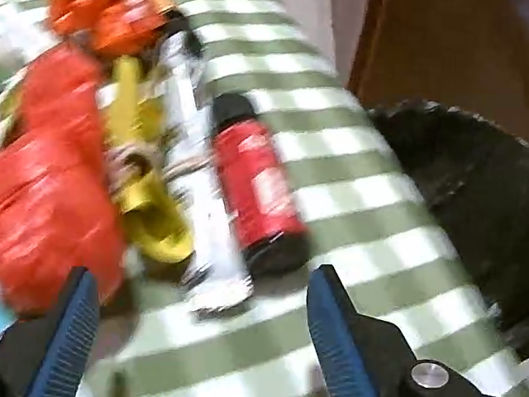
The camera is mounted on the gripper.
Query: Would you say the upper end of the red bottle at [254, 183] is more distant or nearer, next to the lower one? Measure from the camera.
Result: More distant.
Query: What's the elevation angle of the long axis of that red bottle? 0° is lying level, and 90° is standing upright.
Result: 2°.
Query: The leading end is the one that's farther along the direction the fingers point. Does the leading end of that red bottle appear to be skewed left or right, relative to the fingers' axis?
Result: Left.
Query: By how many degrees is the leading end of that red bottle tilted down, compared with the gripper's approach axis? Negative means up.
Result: -32
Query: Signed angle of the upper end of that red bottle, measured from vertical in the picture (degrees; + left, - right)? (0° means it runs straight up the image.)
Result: 18
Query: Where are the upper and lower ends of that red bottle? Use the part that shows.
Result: [225, 92] and [283, 273]
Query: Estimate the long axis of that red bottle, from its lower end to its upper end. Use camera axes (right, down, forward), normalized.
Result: (-0.25, -0.78, 0.57)
